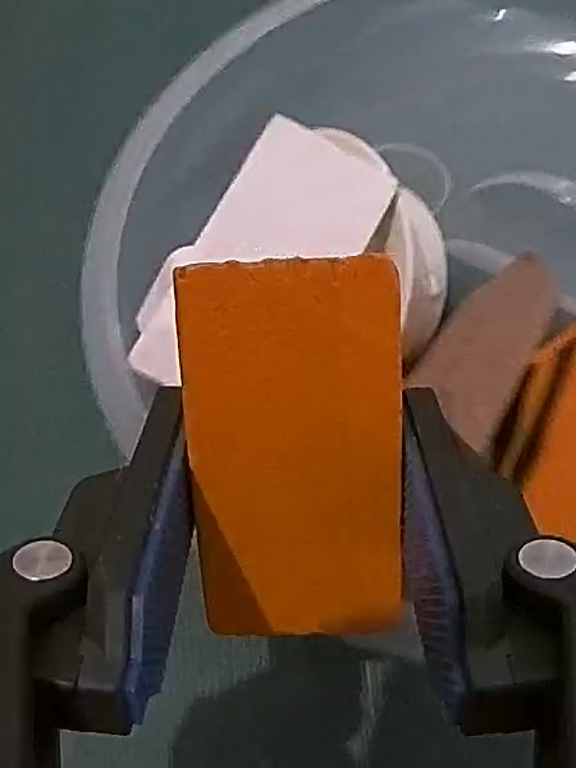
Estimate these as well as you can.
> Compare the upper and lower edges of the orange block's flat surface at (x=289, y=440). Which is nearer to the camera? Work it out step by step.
Normal (right, down, forward): (0.00, 0.26, -0.97)
Result: Upper.
